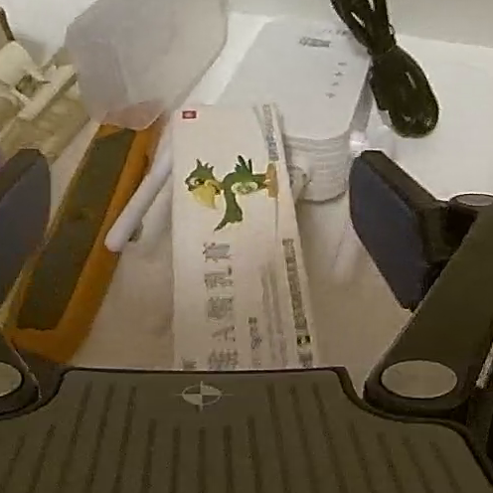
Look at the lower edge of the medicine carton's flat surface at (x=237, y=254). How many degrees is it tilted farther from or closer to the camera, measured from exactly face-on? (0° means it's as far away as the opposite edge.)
Closer by 41 deg.
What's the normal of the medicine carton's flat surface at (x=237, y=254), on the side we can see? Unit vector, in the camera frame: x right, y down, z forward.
[-0.01, -0.66, -0.75]
